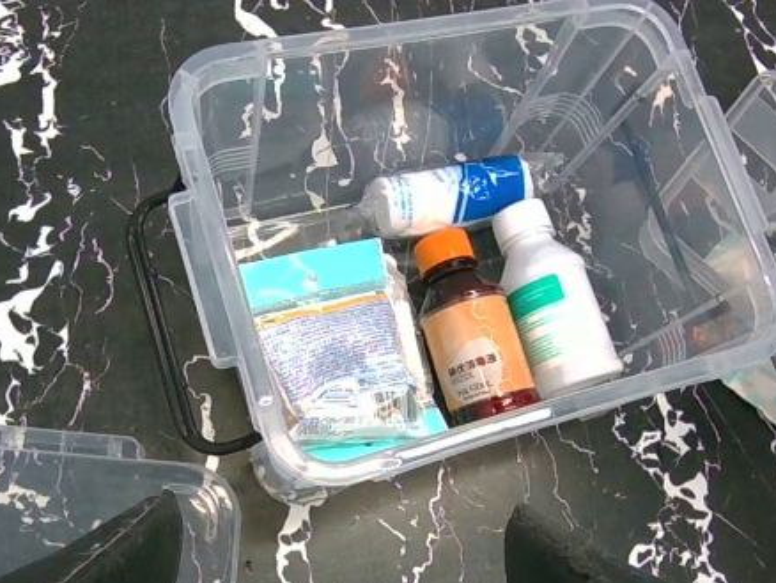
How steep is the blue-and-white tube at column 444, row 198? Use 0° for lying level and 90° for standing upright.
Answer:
6°.
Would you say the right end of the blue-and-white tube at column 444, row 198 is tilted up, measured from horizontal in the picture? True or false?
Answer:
True.
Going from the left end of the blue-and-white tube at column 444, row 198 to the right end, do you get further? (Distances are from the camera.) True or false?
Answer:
True.
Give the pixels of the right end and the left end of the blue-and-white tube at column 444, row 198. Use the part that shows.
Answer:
column 532, row 178 and column 360, row 217
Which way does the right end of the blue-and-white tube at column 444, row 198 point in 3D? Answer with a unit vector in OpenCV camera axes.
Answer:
x=0.95, y=-0.23, z=0.22
